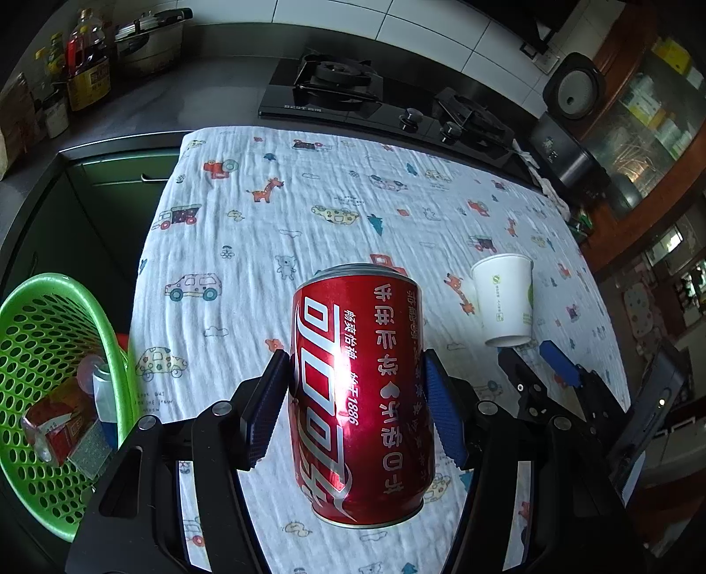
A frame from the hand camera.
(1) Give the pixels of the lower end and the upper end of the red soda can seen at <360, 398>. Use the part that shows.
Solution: <364, 529> and <355, 263>
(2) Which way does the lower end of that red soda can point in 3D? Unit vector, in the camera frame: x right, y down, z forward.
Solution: (0.03, 0.94, -0.35)
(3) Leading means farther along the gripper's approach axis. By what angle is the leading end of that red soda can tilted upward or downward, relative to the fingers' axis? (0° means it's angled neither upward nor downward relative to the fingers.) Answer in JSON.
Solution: {"direction": "up", "degrees": 54}
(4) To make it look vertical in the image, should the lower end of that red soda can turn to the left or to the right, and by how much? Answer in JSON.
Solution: {"turn": "left", "degrees": 2}
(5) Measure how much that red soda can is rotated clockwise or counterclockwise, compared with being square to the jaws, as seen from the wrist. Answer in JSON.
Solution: {"direction": "CCW", "degrees": 2}
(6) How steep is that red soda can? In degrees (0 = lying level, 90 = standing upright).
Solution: 9 degrees
